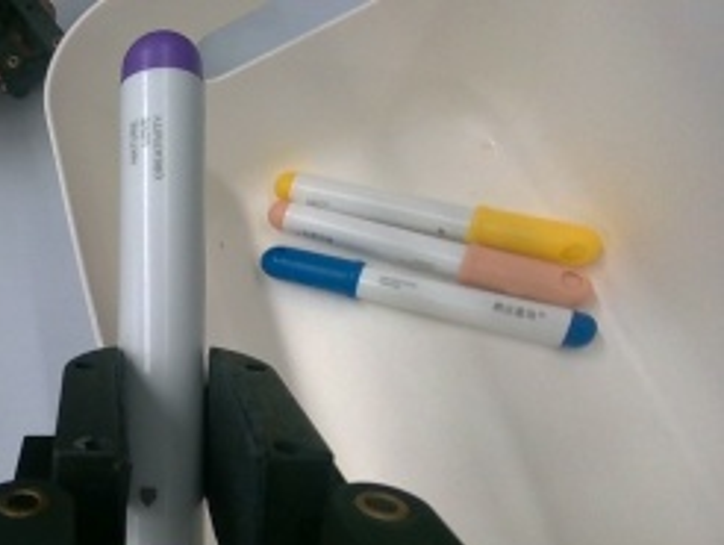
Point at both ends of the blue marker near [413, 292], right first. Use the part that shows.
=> [594, 335] and [263, 257]
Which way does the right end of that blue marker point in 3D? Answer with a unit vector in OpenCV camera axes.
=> [0.96, 0.26, -0.13]
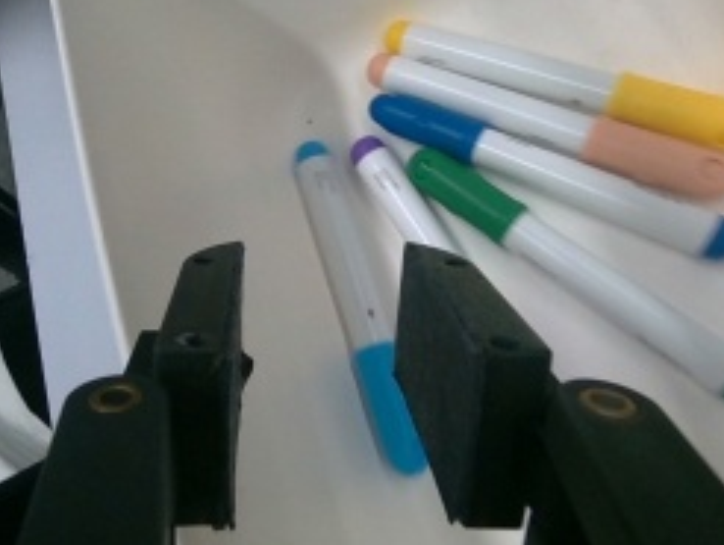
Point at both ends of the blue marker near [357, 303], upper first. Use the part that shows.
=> [309, 142] and [407, 475]
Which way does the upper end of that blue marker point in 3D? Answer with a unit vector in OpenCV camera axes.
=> [-0.27, -0.91, 0.32]
